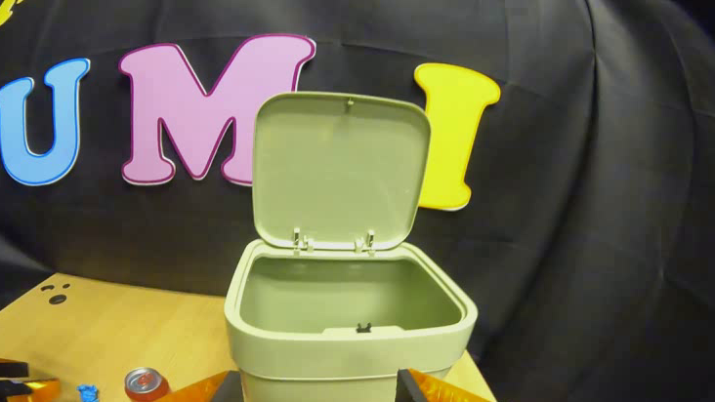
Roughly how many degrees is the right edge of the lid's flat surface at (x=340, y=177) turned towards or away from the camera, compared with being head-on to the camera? 7 degrees away.
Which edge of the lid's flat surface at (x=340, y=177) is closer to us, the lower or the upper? Upper.
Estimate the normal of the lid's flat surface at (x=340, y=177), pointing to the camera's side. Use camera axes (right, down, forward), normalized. (0.16, 0.30, -0.94)
